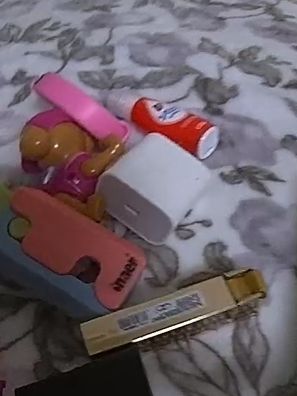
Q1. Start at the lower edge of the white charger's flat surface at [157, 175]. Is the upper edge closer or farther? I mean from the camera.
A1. farther

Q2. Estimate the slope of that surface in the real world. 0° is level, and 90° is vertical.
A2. 20°

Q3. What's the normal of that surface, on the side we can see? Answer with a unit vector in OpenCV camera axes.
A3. x=0.30, y=-0.56, z=-0.77

